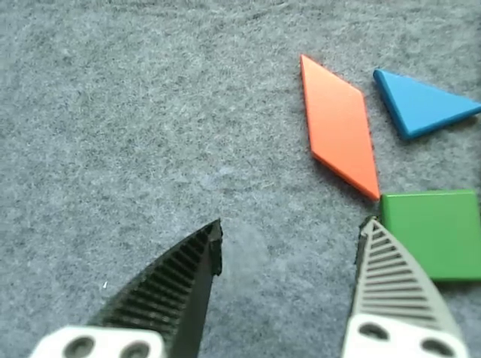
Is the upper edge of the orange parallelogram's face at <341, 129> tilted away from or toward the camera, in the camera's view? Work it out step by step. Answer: Normal (right, down, forward): [-0.17, -0.21, -0.96]
Result: Away.
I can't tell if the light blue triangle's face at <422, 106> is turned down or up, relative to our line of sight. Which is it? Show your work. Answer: Normal (right, down, forward): [-0.18, -0.20, -0.96]
Result: Up.
